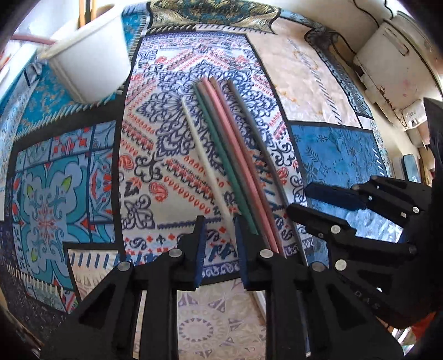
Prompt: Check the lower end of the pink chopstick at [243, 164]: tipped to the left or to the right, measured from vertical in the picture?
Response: to the right

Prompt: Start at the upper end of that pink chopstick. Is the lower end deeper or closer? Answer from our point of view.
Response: closer

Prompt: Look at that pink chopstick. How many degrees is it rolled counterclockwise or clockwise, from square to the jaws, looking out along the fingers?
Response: 23 degrees counterclockwise

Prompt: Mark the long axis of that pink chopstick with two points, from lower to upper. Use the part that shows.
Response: [277, 253] and [205, 77]

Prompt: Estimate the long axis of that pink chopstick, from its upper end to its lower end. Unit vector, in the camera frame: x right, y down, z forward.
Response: x=0.34, y=0.92, z=-0.17

